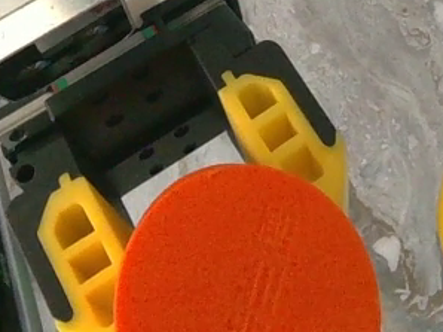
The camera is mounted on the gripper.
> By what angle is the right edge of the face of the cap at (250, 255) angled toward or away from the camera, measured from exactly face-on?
away by 7°
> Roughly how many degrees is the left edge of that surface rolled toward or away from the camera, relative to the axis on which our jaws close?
toward by 3°
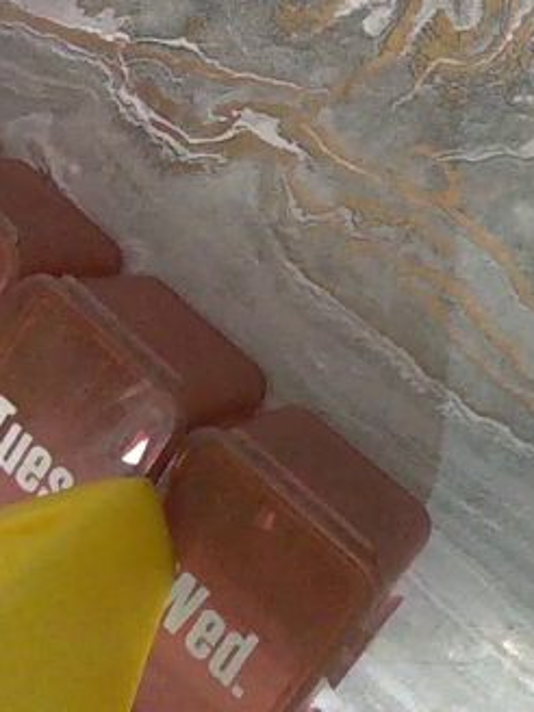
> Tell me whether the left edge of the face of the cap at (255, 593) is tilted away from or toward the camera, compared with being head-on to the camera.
away
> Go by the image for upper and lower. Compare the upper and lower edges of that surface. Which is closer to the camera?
upper
